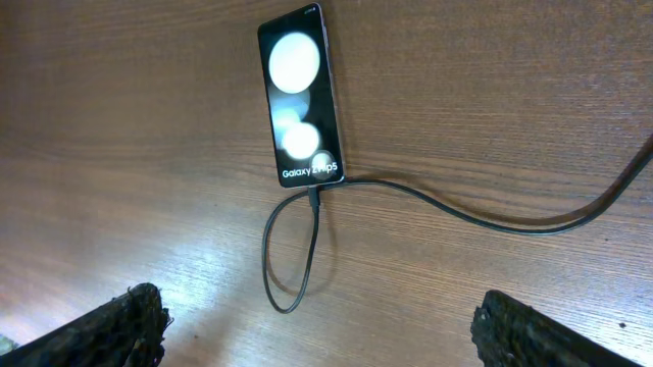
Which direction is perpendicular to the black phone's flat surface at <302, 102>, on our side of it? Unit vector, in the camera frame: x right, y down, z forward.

[-0.42, 0.09, -0.90]

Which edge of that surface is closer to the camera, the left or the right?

right

